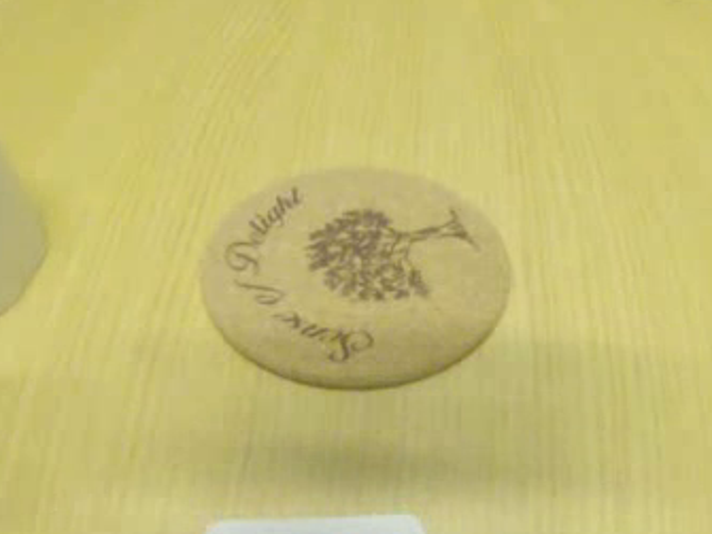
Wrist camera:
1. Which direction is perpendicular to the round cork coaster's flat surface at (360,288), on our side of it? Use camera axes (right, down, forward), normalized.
(0.00, -0.66, -0.75)
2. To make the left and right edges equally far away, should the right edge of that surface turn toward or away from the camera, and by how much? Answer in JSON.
{"turn": "none", "degrees": 0}
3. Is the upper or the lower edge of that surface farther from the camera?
upper
